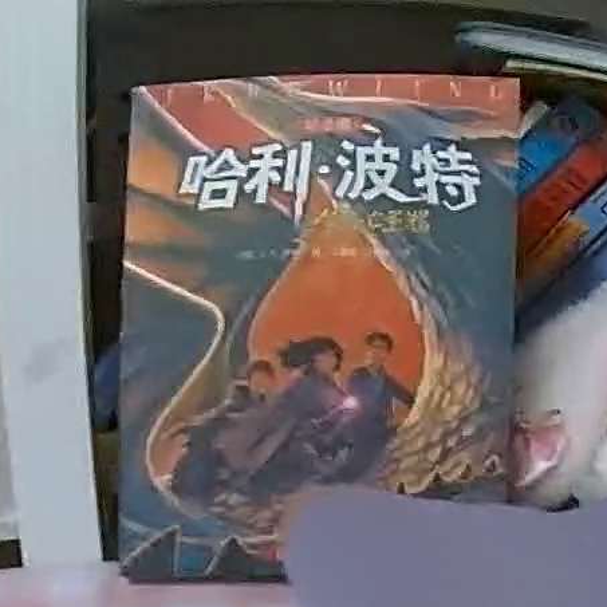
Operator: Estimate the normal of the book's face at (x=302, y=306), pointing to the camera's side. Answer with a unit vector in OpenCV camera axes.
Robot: x=-0.19, y=-0.16, z=-0.97
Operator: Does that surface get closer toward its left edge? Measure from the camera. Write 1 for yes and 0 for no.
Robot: 0
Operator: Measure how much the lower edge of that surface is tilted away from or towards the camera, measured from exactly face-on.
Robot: 9 degrees towards.
